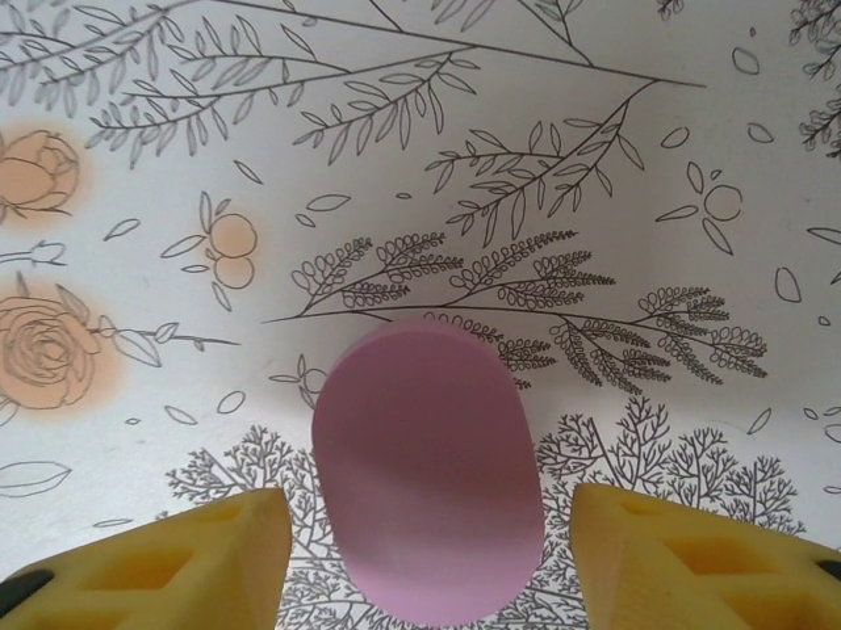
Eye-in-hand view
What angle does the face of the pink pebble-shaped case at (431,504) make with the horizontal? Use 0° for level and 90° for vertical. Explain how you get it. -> Normal (right, down, forward): [-0.03, 0.18, -0.98]
Up: [0.00, 0.14, -0.99]
Result: 3 deg
